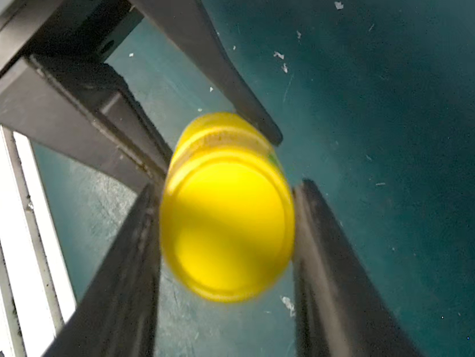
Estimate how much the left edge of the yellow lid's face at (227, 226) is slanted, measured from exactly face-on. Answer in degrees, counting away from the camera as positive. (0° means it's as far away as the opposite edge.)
-1
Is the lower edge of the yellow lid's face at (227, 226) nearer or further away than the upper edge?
Further away.
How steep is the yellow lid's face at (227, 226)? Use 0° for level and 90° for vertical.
24 degrees.
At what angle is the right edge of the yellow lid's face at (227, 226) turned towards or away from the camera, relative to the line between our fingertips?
0 degrees.
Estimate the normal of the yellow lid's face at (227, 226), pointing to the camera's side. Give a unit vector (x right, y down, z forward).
x=0.04, y=0.41, z=-0.91
